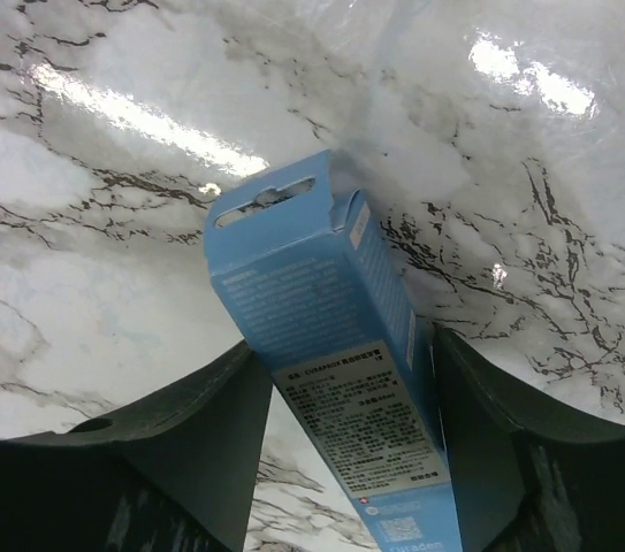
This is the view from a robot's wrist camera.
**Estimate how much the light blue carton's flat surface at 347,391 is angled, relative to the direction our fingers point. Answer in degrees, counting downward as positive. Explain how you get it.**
Normal (right, down, forward): [-0.17, 0.49, -0.85]
Fingers: [0.08, -0.76, 0.64]
Result: -20

